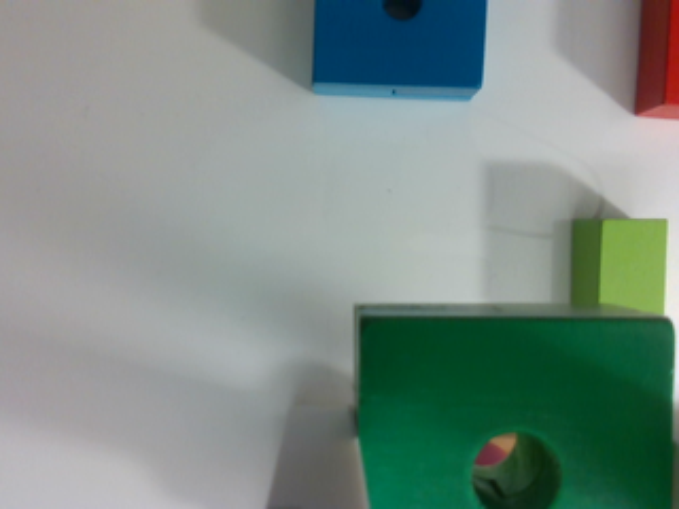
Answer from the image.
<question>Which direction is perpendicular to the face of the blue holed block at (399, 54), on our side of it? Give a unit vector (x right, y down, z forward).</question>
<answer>(-0.01, 0.08, -1.00)</answer>
